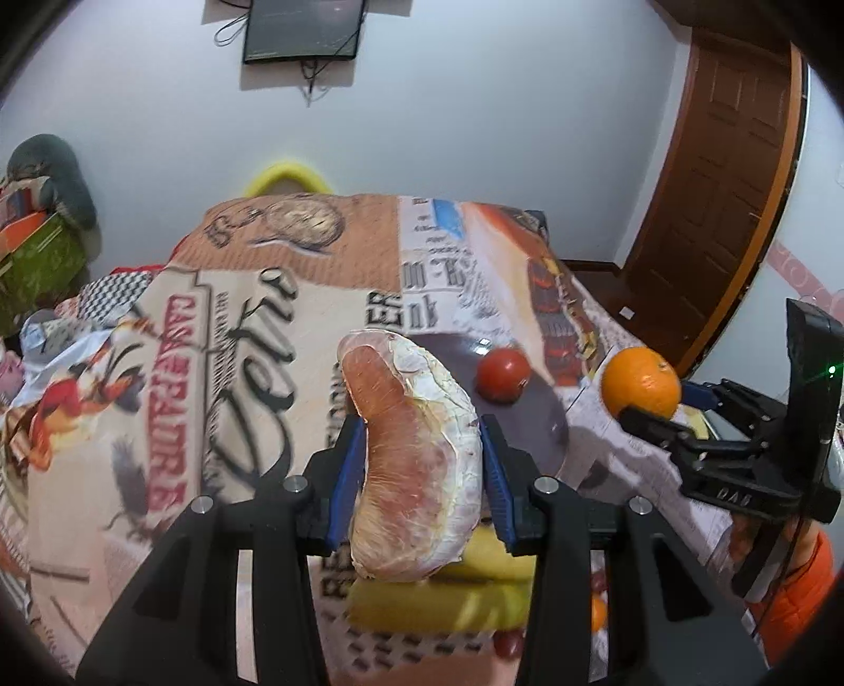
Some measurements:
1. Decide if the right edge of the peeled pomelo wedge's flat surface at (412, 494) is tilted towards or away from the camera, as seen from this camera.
Towards.
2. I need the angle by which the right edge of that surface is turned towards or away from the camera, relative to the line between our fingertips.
Towards by 28°.
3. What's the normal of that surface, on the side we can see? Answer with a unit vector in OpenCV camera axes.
[-0.46, -0.37, -0.81]
